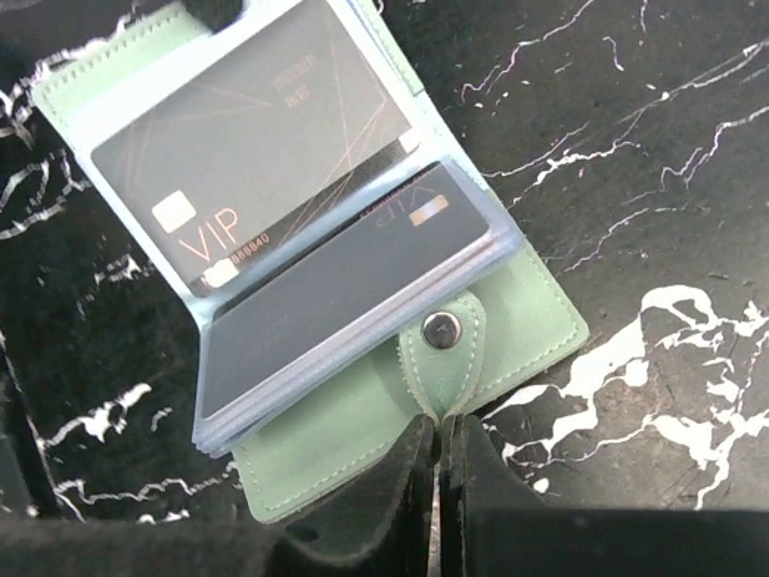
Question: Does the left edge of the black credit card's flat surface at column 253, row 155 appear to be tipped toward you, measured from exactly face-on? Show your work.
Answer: Normal (right, down, forward): (-0.13, -0.03, -0.99)
Result: No

